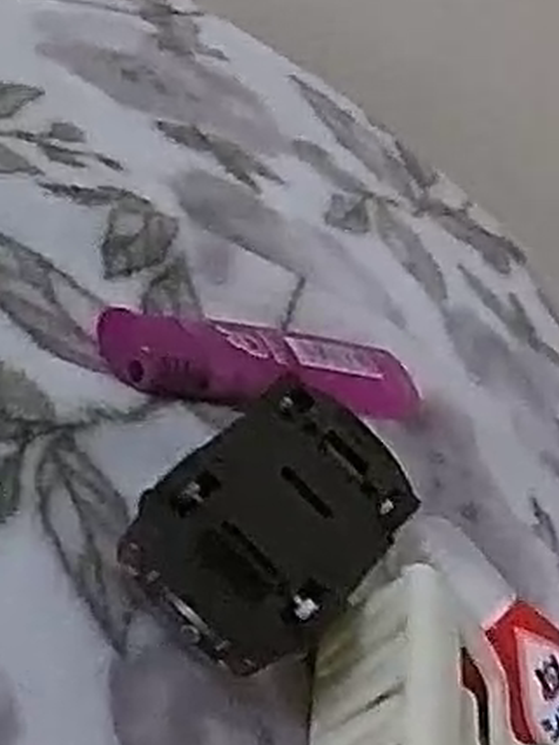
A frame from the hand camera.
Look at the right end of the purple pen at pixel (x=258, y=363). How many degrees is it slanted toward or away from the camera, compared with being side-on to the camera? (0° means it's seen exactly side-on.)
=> 42 degrees away from the camera
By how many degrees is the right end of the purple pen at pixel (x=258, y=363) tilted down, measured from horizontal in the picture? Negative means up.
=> 6
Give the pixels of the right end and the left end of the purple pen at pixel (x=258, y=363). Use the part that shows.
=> (x=421, y=385) and (x=94, y=352)
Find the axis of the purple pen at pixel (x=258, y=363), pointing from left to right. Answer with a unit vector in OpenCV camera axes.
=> x=0.74, y=0.03, z=0.67
